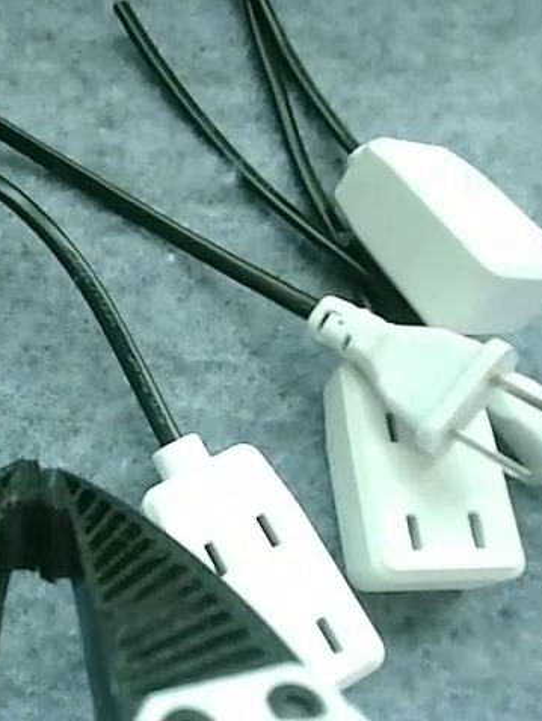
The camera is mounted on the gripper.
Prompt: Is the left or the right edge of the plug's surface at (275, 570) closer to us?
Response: Left.

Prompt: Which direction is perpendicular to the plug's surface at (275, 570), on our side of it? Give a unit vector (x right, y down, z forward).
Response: (0.21, -0.39, -0.90)

